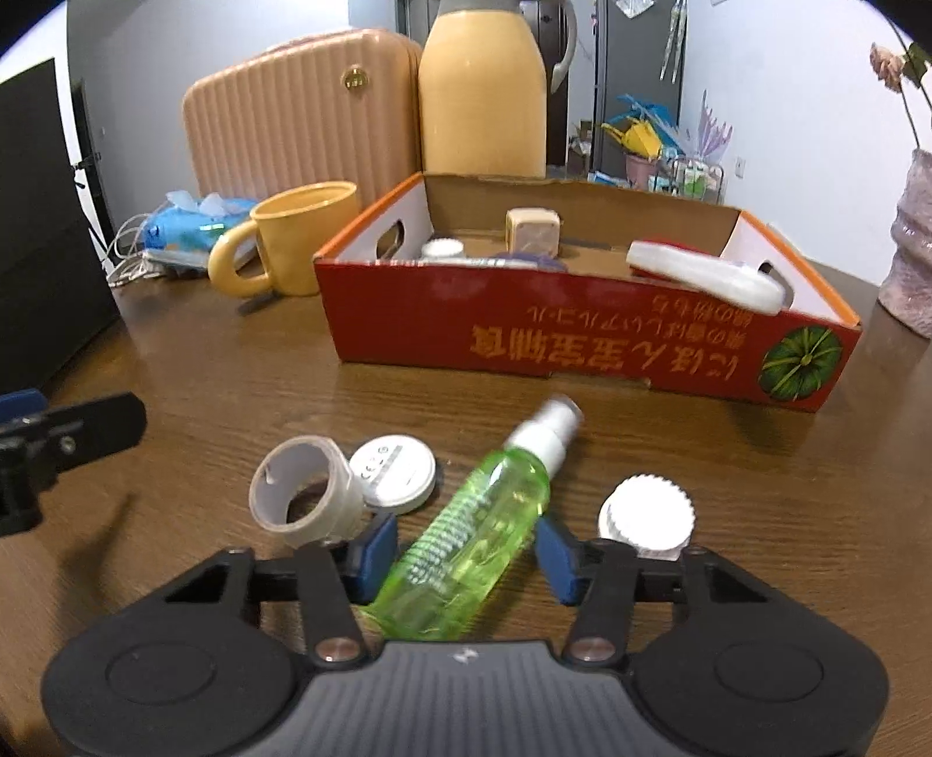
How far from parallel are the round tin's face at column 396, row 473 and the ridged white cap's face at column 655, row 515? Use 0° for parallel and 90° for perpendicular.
1°
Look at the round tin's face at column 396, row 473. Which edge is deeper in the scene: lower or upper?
The upper edge
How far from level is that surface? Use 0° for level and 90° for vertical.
2°
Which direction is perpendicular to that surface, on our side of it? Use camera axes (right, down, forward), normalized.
(-0.03, -0.76, -0.65)
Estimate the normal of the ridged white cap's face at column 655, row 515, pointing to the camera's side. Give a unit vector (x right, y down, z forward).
(-0.05, -0.76, -0.65)
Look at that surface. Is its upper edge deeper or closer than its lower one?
Deeper
